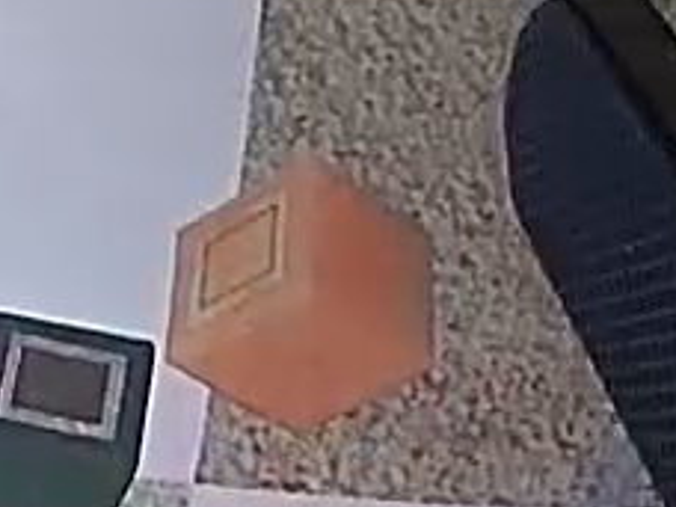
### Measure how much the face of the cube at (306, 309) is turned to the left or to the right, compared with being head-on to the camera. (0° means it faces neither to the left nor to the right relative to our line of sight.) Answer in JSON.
{"direction": "right", "degrees": 4}

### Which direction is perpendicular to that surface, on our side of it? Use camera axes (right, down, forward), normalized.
(0.09, -0.01, -1.00)

